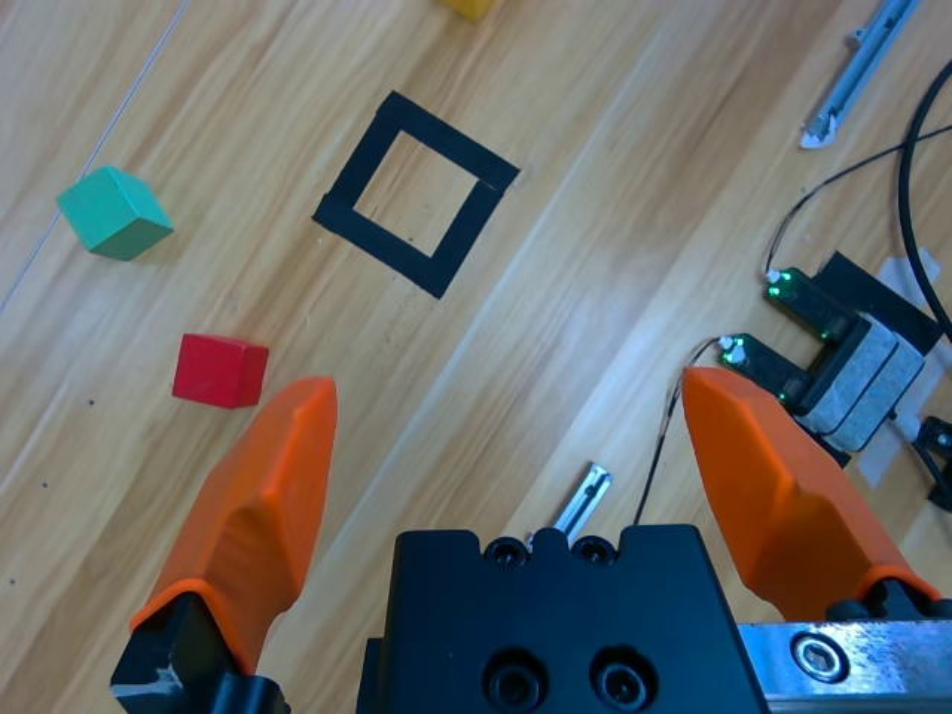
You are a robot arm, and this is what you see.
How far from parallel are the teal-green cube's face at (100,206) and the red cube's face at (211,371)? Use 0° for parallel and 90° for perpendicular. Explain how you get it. Normal (right, down, forward): [-0.04, 0.02, -1.00]
Other normal: [-0.06, 0.00, -1.00]
Result: 1°
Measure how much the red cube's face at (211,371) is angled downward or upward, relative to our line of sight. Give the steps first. Normal (right, down, forward): [-0.06, 0.00, -1.00]
Result: 2° downward
